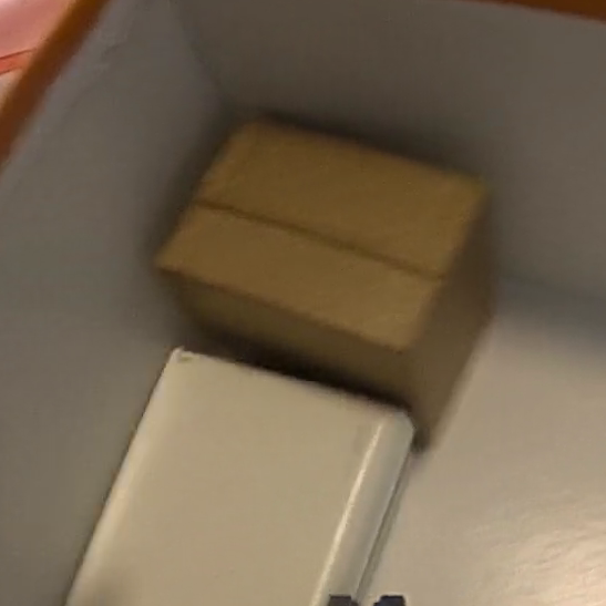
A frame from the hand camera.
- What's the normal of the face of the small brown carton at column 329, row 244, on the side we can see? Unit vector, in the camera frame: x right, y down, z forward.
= [-0.22, -0.41, -0.89]
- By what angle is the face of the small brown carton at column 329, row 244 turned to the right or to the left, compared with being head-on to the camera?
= 12° left
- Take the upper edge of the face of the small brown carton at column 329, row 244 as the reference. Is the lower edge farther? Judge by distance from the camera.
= no
